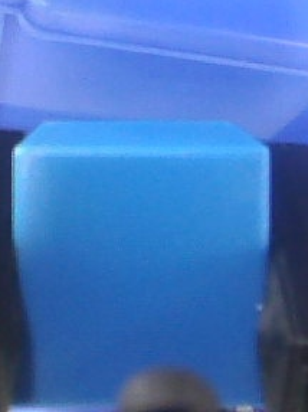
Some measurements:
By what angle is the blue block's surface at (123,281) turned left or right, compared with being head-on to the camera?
4° right.
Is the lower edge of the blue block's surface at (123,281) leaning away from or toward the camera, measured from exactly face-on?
Away.
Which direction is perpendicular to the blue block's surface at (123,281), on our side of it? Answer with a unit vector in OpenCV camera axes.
[0.12, 0.26, -0.96]
